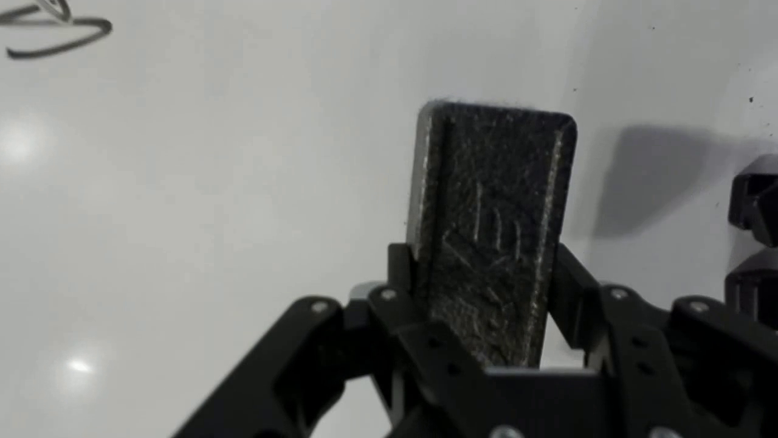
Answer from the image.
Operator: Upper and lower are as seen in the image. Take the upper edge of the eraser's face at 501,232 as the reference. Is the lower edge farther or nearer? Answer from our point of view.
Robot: Farther
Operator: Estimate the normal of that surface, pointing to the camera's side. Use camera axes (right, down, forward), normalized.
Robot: x=-0.01, y=0.12, z=-0.99
